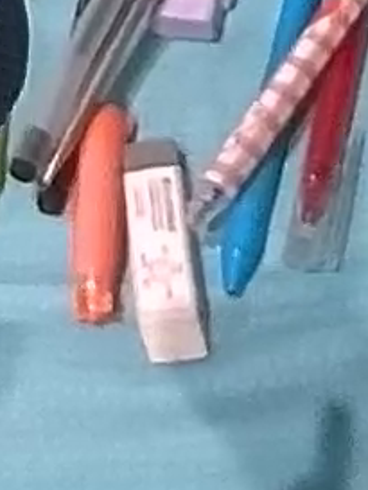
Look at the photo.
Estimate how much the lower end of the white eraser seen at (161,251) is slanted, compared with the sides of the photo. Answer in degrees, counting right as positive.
7

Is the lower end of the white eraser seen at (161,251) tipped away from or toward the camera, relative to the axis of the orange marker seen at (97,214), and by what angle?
6 degrees toward

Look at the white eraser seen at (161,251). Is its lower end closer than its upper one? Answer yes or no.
yes

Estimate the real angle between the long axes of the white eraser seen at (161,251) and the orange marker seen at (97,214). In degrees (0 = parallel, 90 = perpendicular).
9 degrees

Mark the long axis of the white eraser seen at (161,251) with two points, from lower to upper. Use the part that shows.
(176,362) and (149,140)

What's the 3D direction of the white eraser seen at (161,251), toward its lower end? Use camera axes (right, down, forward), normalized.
(0.09, 0.89, -0.45)

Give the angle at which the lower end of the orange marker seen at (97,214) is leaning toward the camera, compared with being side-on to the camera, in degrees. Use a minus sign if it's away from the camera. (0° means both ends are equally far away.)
22

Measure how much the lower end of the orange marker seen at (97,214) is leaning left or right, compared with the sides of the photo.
3 degrees left

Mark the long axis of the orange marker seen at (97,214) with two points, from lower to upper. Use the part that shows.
(93,324) and (103,103)

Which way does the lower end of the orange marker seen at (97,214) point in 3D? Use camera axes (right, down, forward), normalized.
(-0.02, 0.93, -0.36)

